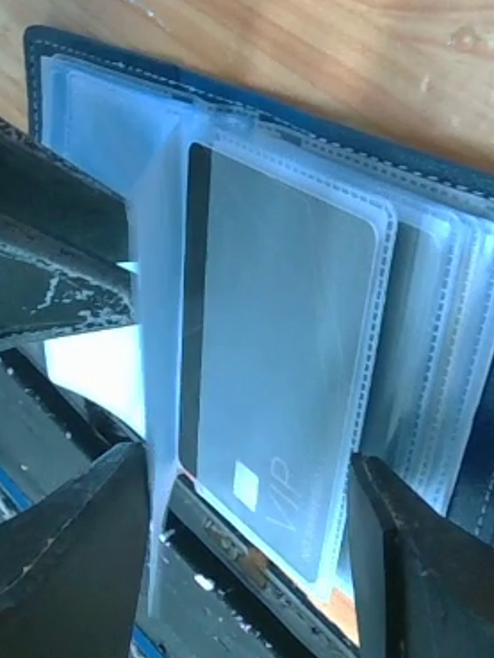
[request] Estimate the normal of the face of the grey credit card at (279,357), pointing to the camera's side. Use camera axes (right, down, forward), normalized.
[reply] (-0.70, 0.23, -0.68)
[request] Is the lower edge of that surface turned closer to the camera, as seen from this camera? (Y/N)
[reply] N
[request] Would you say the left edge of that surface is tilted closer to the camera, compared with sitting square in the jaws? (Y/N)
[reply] N
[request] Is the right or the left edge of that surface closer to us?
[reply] Right.
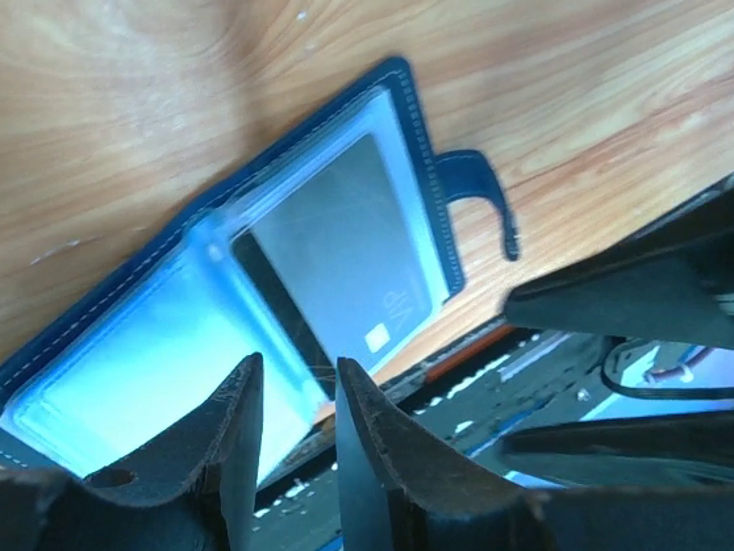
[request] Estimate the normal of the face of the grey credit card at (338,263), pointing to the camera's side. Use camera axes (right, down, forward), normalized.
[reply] (0.65, 0.40, -0.65)
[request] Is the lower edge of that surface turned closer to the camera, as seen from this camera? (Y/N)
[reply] N
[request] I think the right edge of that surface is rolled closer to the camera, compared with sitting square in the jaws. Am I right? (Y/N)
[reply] N
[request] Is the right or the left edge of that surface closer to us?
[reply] Left.
